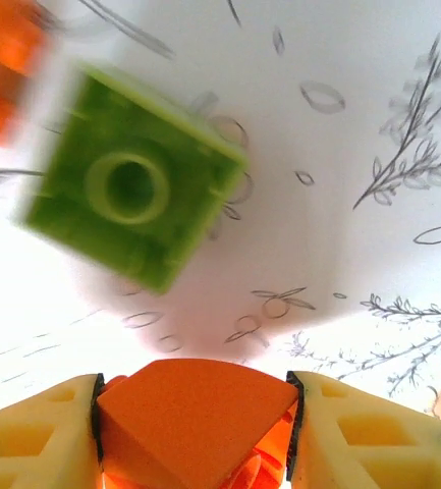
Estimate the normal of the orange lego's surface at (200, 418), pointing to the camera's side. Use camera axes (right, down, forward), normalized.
(0.06, -0.92, -0.39)

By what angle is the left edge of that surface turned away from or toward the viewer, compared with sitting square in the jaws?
Toward by 3 degrees.

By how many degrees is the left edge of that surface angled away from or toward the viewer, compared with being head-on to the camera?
Toward by 3 degrees.

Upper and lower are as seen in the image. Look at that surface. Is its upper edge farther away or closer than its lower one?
Farther away.

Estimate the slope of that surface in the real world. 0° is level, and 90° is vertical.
88 degrees.

